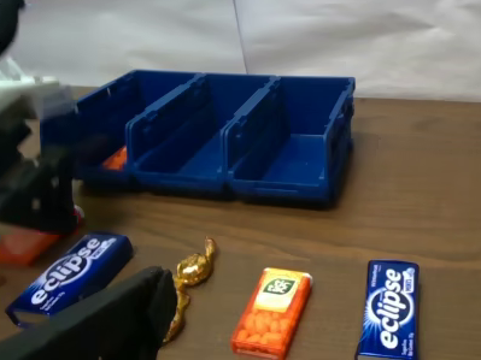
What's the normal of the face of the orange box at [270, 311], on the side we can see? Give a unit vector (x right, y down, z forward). [-0.19, -0.81, -0.55]
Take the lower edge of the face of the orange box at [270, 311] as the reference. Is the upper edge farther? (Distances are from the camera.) Yes.
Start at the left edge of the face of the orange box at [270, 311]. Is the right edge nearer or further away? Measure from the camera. Nearer.
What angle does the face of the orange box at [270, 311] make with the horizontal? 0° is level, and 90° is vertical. 1°.
